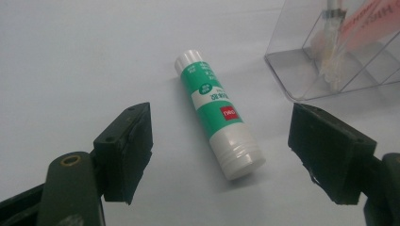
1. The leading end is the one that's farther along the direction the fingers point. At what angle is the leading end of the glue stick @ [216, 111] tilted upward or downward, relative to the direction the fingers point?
42° up.
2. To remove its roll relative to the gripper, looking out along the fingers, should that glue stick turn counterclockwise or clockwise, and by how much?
Turn it 31° CW.
